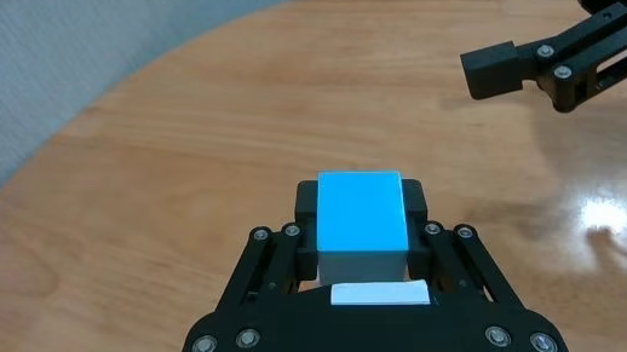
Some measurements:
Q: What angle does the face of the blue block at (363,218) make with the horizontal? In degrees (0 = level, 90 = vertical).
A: 11°.
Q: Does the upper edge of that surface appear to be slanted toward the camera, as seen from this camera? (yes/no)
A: No.
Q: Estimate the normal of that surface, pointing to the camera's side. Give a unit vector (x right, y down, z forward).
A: x=-0.04, y=-0.58, z=-0.81
